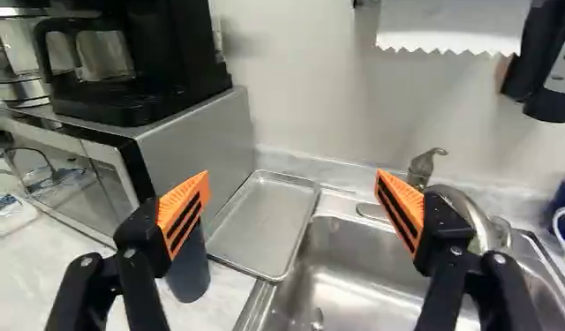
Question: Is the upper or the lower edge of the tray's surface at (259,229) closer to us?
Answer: Lower.

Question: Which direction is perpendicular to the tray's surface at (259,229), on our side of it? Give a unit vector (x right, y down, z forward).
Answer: [-0.04, -0.83, -0.56]

